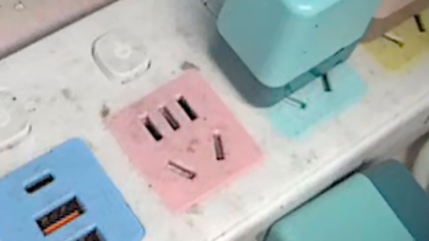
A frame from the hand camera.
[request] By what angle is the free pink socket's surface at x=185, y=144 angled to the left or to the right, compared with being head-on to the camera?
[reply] To the right by 12 degrees.
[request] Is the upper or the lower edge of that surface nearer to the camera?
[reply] The lower edge.
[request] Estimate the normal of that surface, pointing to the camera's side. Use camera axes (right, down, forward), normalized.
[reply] [0.20, -0.53, -0.83]
